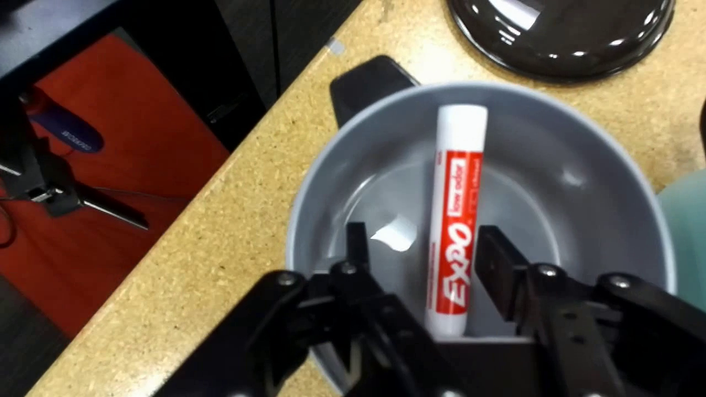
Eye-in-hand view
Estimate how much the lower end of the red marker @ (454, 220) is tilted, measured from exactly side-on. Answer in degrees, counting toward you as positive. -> -7
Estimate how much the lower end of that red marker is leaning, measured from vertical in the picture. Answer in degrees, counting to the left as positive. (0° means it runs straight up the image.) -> 5
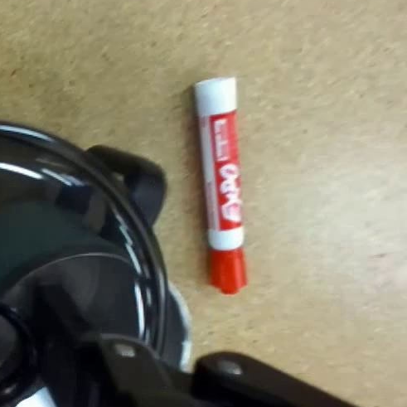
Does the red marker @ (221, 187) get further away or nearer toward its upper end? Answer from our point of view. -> nearer
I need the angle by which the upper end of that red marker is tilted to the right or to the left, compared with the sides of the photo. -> 4 degrees to the left
